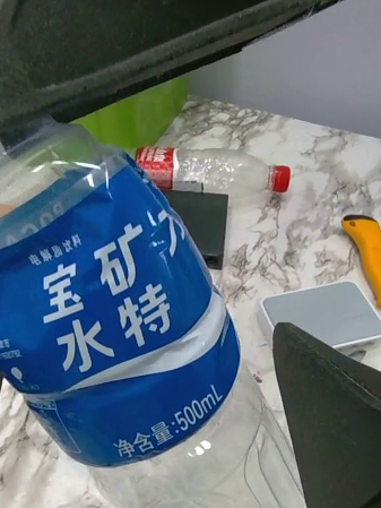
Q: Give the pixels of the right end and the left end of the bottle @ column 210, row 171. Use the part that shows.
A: column 289, row 181 and column 133, row 162
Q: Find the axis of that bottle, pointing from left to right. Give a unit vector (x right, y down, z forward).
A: (0.98, 0.10, 0.15)
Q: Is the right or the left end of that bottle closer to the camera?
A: Left.
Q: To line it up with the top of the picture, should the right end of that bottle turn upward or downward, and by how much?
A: Turn it up by 7°.
